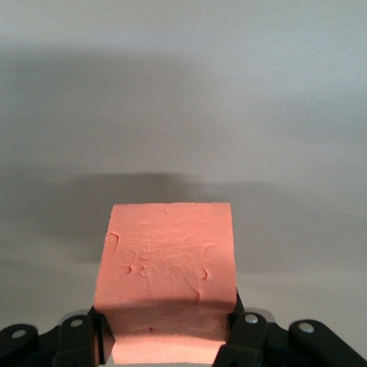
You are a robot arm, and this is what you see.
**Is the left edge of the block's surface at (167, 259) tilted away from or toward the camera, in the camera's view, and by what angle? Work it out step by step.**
Normal (right, down, forward): x=-0.05, y=-0.73, z=-0.68
Result: away from the camera by 6°

